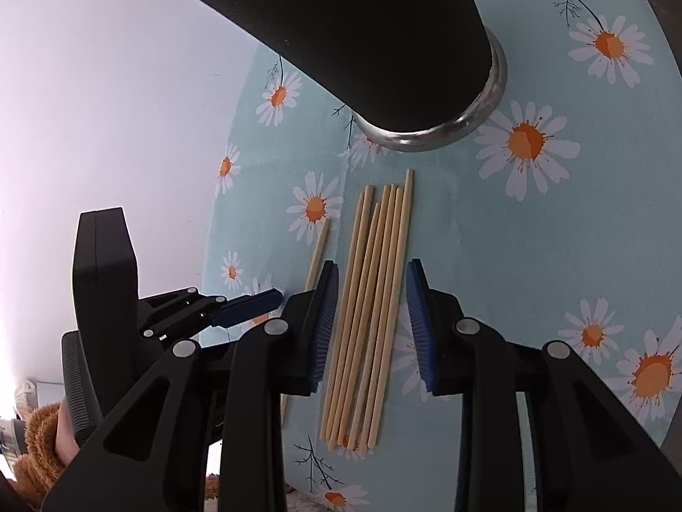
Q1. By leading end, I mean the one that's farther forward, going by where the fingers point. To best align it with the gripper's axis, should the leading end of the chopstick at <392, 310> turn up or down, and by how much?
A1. turn it down by 65°

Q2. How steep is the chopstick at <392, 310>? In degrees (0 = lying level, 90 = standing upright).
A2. 0°

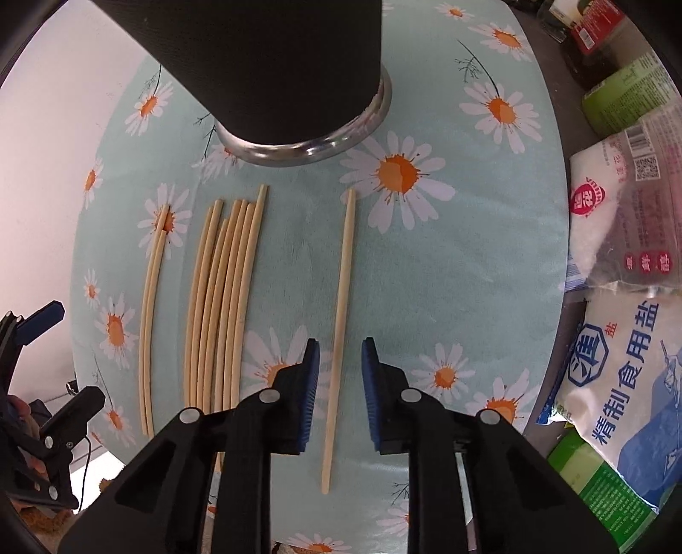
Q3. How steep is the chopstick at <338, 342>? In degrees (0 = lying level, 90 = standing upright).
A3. 0°

